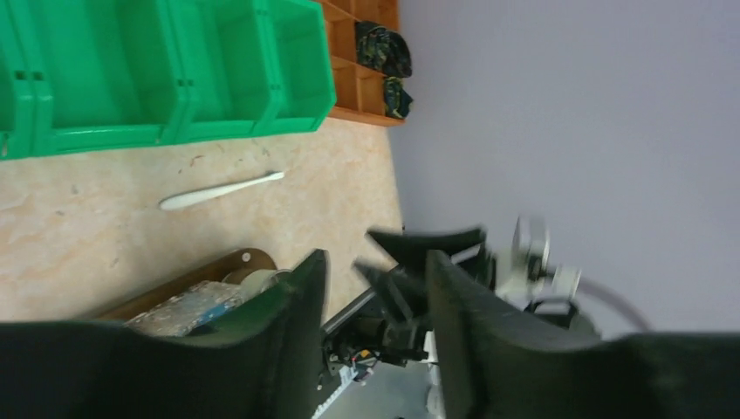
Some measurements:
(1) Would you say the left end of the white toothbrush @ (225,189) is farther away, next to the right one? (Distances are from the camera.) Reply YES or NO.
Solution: NO
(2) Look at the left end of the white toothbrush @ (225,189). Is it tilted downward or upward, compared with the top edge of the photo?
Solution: down
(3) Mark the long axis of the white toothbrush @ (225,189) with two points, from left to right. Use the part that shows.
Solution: (159,206) and (284,174)
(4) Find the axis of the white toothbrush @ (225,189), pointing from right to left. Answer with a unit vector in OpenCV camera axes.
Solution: [-0.55, 0.26, -0.79]
